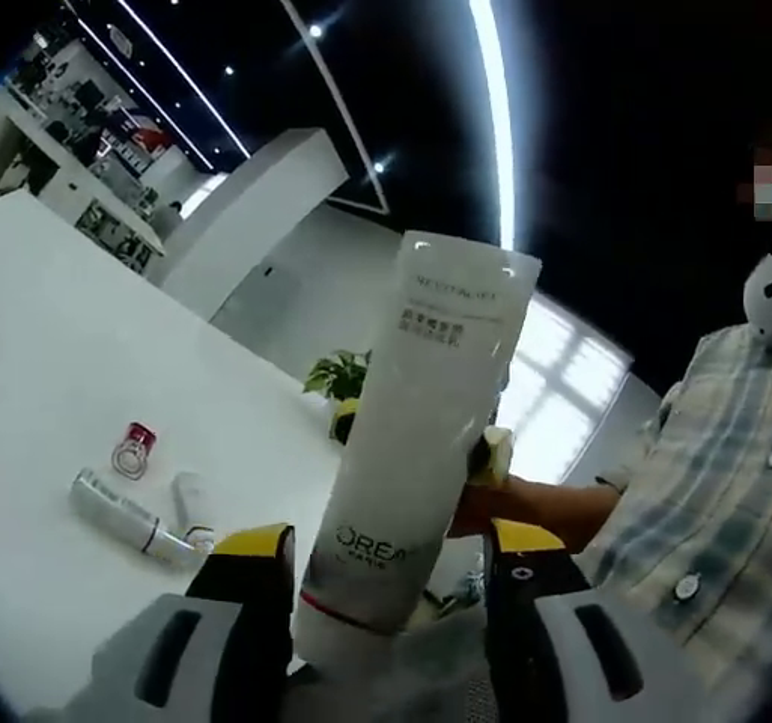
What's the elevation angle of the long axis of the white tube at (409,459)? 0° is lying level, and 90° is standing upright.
68 deg
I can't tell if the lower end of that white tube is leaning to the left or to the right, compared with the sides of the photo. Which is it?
Left
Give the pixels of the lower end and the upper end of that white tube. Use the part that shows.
(325,670) and (477,239)
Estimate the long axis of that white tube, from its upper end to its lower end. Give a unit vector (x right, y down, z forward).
(-0.33, 0.91, -0.24)
